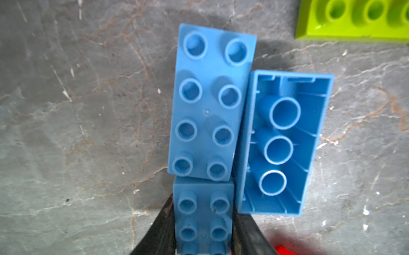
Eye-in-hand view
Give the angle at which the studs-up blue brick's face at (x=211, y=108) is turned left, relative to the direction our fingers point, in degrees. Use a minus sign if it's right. 2
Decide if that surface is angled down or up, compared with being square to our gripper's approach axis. Up.
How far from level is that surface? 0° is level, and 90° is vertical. 2 deg.
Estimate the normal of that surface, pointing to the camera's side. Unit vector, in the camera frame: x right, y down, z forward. [-0.02, 0.24, -0.97]
